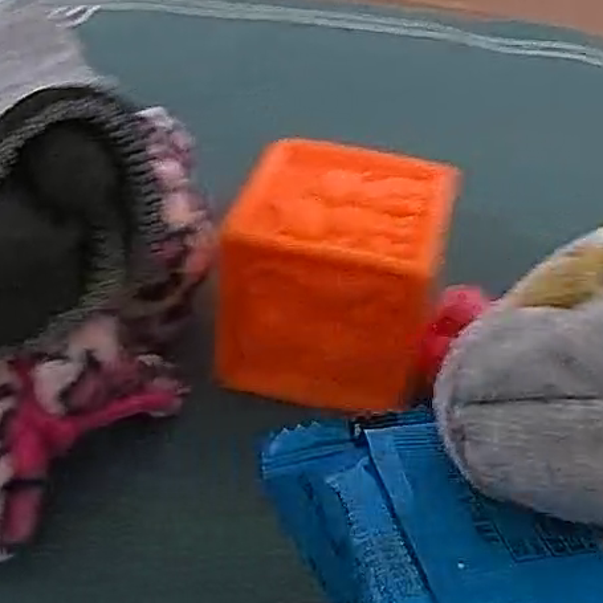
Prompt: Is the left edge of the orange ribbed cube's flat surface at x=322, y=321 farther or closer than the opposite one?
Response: Farther

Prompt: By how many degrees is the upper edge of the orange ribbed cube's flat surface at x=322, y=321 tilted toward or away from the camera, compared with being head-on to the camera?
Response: Toward by 37 degrees

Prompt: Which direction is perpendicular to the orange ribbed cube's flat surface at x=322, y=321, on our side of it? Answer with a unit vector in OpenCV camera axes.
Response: [-0.22, 0.57, -0.79]

